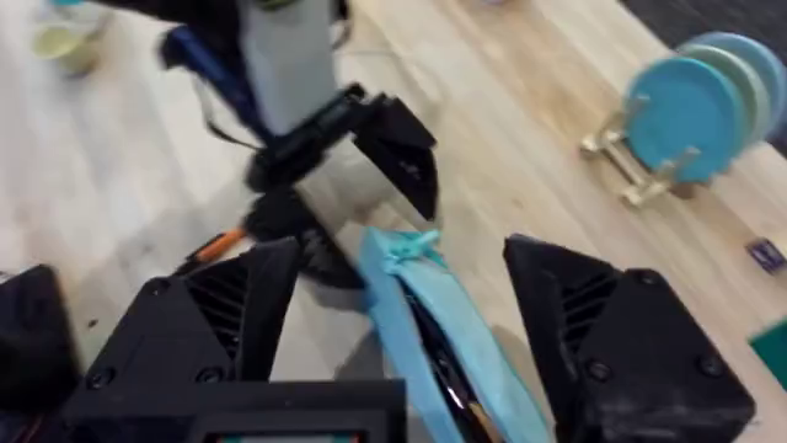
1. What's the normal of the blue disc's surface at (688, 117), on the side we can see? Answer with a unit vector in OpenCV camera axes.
[-0.90, 0.36, -0.26]
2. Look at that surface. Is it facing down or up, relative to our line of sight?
Down
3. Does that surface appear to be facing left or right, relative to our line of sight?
Left
